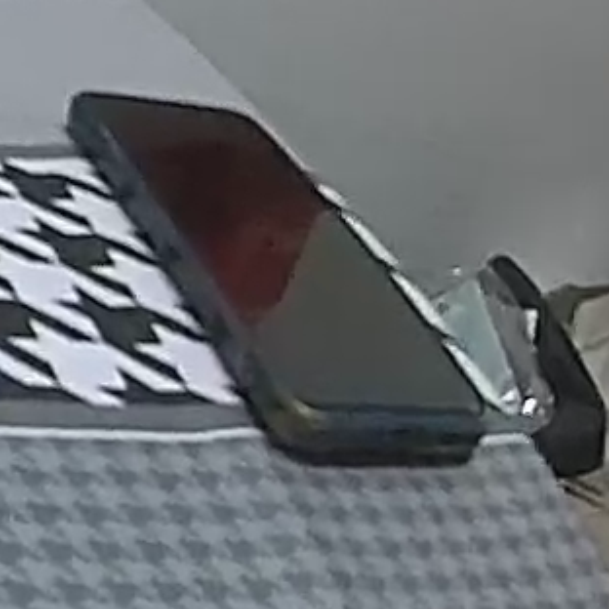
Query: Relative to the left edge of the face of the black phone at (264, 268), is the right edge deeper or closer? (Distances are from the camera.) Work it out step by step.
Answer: Normal (right, down, forward): x=0.37, y=-0.81, z=-0.46
Result: deeper
